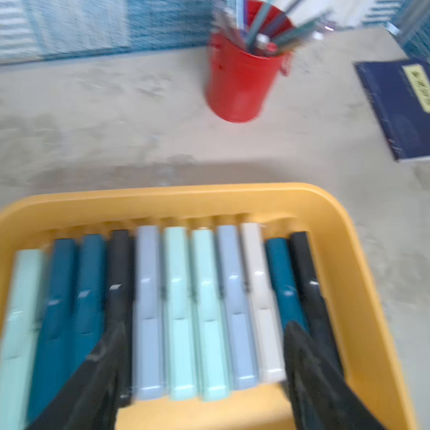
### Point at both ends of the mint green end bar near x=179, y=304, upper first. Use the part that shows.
x=175, y=226 and x=184, y=399

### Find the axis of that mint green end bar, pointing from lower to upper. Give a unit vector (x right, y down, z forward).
x=-0.11, y=-0.96, z=0.24

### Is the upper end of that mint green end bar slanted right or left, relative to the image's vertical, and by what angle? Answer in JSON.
{"direction": "left", "degrees": 3}

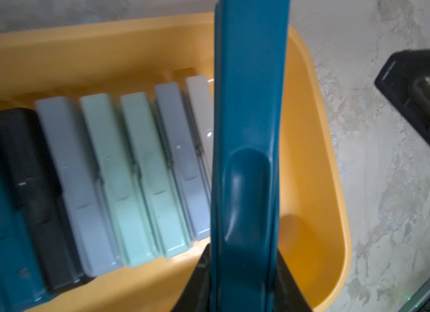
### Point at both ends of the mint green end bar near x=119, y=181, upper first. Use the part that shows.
x=96, y=93 and x=142, y=265

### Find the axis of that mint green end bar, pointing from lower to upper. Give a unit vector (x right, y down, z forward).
x=-0.22, y=-0.97, z=-0.08

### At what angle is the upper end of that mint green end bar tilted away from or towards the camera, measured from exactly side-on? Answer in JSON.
{"direction": "towards", "degrees": 5}

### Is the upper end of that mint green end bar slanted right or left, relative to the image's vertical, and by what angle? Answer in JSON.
{"direction": "left", "degrees": 15}

